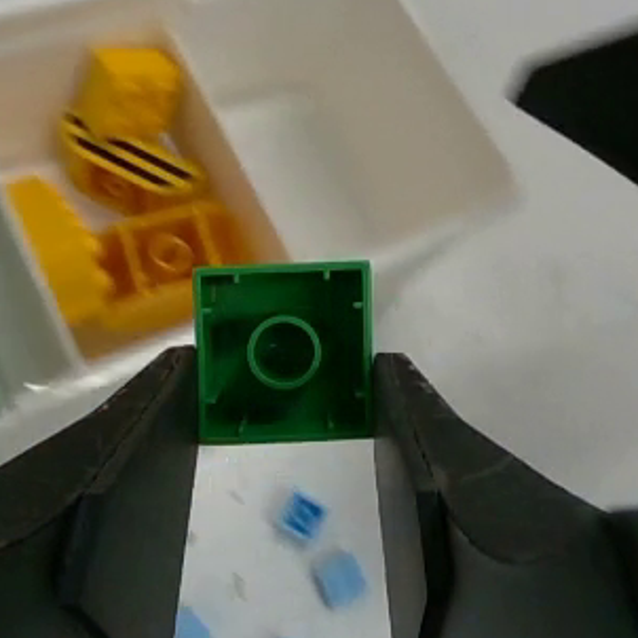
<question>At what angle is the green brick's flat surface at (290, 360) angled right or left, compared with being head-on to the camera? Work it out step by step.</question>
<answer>Normal (right, down, forward): (0.03, -0.09, -1.00)
Result: 0°.</answer>
